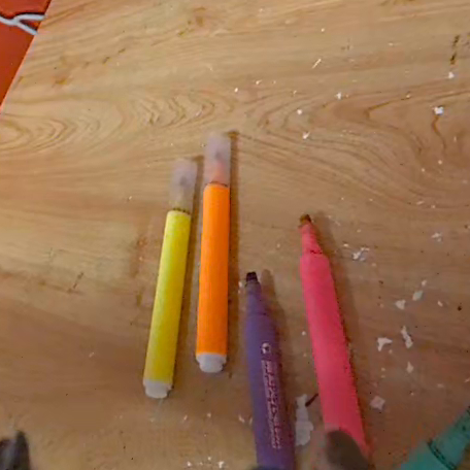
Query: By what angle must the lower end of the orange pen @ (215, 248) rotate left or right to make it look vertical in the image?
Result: turn it right by 2 deg
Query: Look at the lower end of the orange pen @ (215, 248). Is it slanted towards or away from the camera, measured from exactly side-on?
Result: towards
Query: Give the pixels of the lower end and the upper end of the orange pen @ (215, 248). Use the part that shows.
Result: (210, 372) and (219, 133)
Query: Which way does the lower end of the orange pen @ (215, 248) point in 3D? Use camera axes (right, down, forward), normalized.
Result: x=-0.02, y=0.85, z=-0.52
